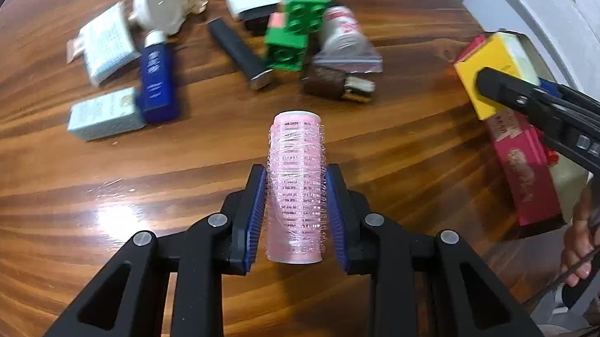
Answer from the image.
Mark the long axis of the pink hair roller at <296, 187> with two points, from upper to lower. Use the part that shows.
<298, 111> and <294, 263>
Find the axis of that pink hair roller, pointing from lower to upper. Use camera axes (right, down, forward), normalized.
(0.02, -0.98, 0.20)
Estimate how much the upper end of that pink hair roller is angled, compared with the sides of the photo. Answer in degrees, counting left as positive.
-2
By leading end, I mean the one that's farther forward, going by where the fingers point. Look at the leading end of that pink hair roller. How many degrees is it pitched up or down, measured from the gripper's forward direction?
49° up.
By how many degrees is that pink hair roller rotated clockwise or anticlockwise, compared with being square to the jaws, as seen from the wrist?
2° clockwise.
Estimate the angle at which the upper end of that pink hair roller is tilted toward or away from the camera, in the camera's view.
8° away.
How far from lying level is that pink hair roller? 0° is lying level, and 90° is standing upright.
4°.
